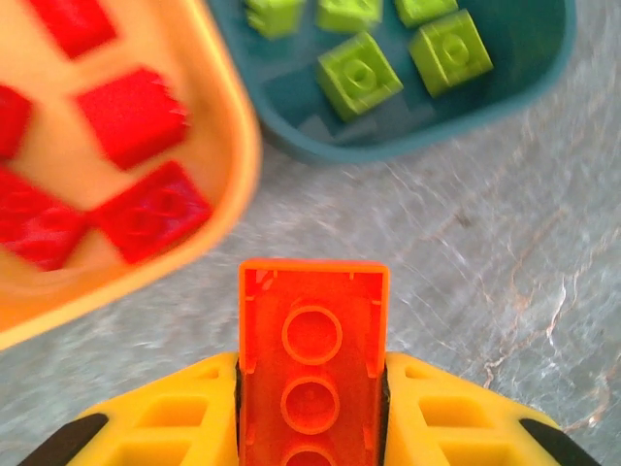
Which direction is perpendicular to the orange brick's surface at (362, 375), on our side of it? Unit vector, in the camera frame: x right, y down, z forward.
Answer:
x=-0.01, y=0.00, z=-1.00
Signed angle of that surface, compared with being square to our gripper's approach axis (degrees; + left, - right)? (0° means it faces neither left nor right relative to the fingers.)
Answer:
0
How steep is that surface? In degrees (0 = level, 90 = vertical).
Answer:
12 deg
